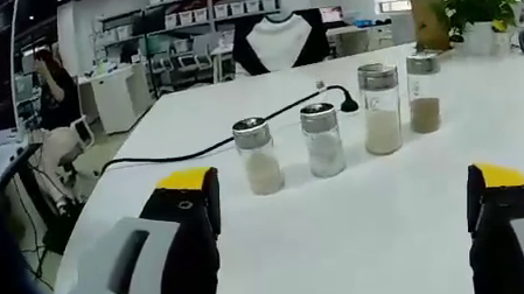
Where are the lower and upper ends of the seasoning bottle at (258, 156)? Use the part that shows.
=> (270, 193) and (247, 118)
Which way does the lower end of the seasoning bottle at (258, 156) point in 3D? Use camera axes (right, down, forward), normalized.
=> [0.23, 0.87, 0.43]
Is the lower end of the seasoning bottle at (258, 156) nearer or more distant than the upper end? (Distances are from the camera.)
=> more distant
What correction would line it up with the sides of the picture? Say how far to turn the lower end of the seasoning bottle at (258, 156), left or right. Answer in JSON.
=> {"turn": "left", "degrees": 17}
